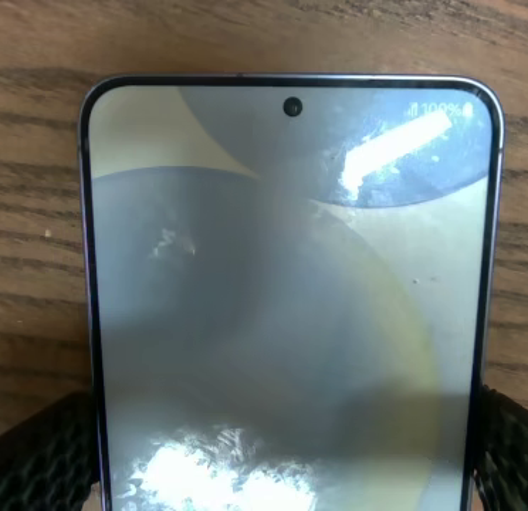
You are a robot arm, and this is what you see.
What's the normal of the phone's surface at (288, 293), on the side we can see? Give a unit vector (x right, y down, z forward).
(-0.01, 0.16, -0.99)
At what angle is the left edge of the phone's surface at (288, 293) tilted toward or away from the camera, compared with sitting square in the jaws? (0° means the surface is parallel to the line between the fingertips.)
toward the camera by 1 degree
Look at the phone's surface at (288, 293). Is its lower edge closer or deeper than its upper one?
deeper
